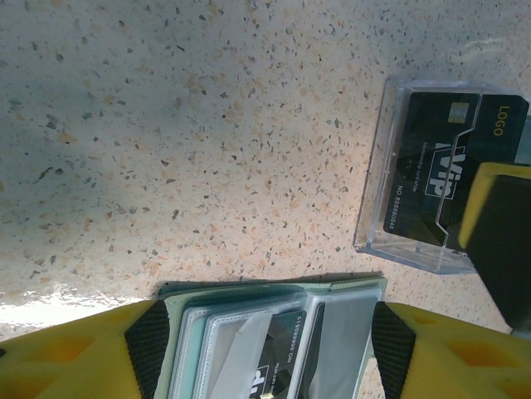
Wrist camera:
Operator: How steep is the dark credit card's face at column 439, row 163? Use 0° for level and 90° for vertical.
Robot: 76°
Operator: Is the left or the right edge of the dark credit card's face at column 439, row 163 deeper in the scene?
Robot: the left edge
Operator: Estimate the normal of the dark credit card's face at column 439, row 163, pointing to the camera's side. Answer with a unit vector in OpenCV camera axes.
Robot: x=-0.66, y=-0.06, z=-0.75
